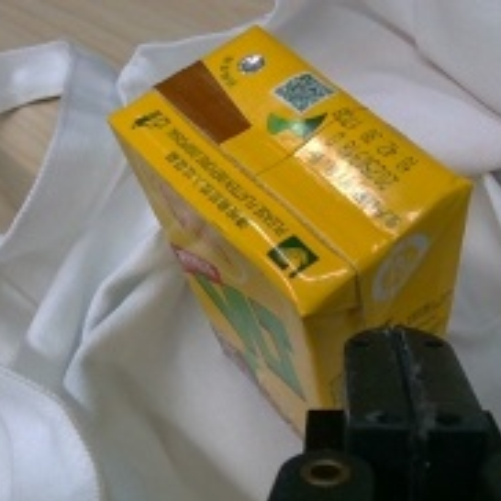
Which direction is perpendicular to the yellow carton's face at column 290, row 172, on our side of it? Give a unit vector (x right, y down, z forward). x=-0.20, y=-0.55, z=-0.81
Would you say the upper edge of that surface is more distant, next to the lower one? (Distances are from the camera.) Yep
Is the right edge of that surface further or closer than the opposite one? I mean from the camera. Closer
